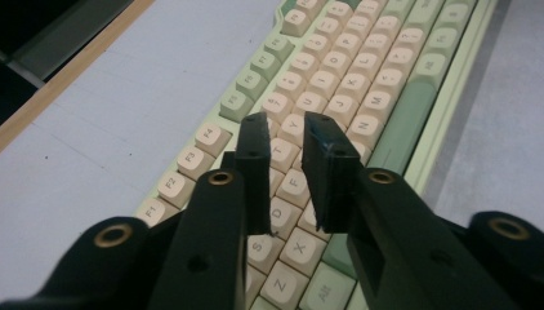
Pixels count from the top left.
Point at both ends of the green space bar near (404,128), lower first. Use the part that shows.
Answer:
(384,172) and (425,81)
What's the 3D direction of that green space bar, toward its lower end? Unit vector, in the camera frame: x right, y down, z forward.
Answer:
x=-0.50, y=0.80, z=-0.33
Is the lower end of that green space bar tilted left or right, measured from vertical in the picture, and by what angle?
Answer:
left by 24 degrees
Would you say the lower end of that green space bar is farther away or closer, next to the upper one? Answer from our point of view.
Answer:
closer
